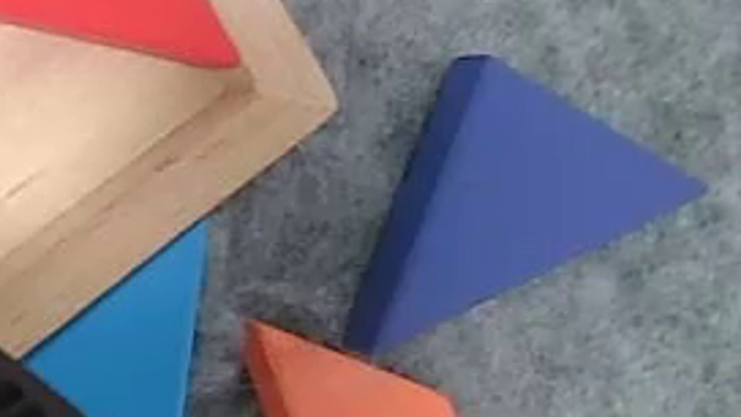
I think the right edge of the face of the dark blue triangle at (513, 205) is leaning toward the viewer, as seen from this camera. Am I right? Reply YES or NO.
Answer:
NO
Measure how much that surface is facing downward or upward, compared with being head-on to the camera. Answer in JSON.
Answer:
{"direction": "down", "degrees": 7}
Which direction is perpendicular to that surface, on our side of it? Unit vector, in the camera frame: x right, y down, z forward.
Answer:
x=0.57, y=0.10, z=-0.82
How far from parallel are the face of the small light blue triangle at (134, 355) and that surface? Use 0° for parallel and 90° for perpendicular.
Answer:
5 degrees
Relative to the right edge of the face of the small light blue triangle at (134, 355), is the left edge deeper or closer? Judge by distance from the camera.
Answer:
closer
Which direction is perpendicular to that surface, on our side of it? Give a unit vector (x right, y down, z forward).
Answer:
x=0.54, y=0.03, z=-0.84
